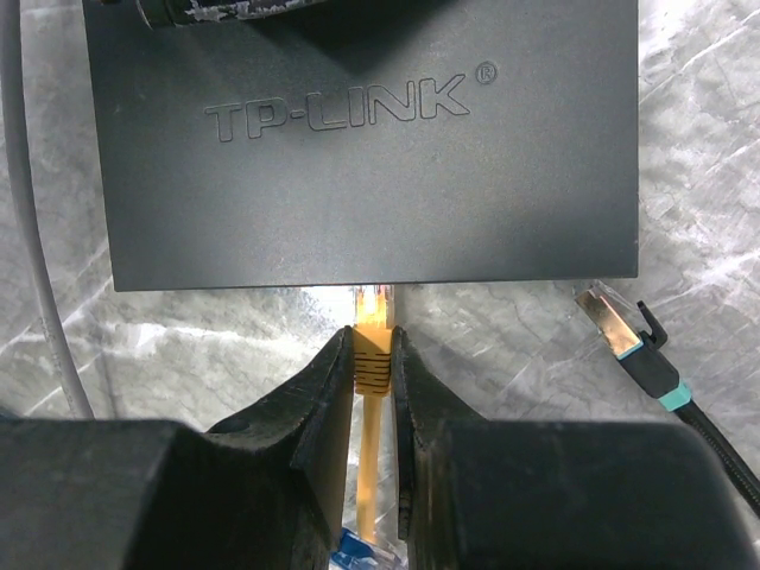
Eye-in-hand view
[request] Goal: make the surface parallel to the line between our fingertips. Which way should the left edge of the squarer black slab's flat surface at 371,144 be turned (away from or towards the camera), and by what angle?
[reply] turn it towards the camera by 11 degrees
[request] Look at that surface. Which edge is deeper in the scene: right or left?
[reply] the left edge
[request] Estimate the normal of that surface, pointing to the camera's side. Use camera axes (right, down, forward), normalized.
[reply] x=-0.22, y=0.11, z=-0.97
